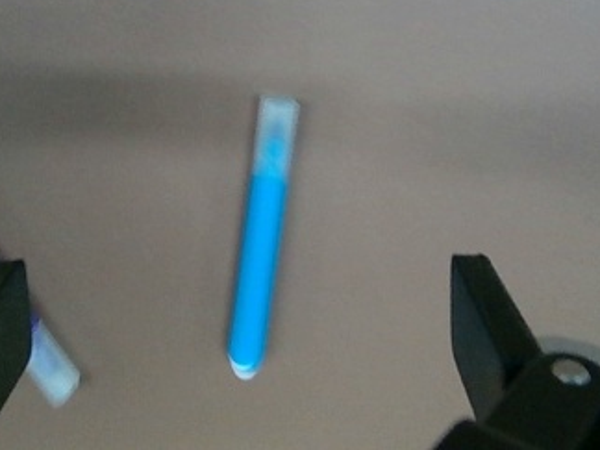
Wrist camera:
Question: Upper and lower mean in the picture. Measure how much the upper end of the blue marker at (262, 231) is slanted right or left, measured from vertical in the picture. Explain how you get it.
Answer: Ends: upper (280, 97); lower (243, 378)
Result: right by 8 deg

